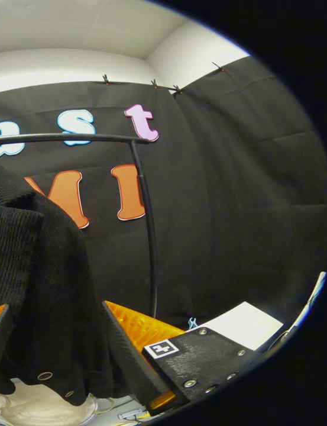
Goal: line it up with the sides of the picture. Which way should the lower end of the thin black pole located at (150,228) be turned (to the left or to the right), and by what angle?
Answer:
turn it 7° to the left
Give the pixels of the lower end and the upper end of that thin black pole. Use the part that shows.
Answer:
(151,318) and (130,140)
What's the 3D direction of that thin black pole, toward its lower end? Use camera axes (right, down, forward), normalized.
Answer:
[0.14, 0.99, 0.06]
